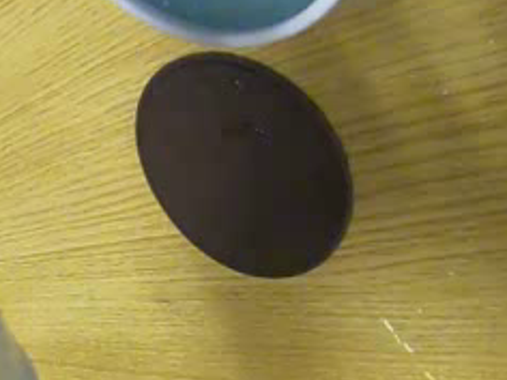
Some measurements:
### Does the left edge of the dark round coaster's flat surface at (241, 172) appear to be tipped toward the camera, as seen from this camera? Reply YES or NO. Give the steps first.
Normal (right, down, forward): x=-0.41, y=0.36, z=-0.84
Result: NO

